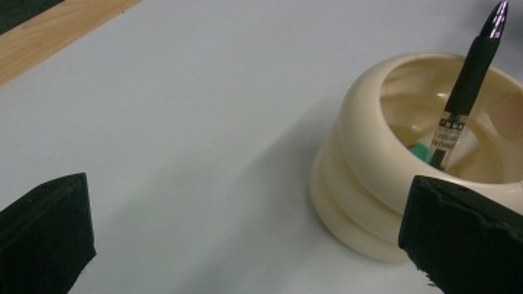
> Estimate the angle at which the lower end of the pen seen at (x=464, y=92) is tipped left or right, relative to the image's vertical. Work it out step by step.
Ends: lower (x=431, y=167); upper (x=507, y=0)
Result: 25 degrees left
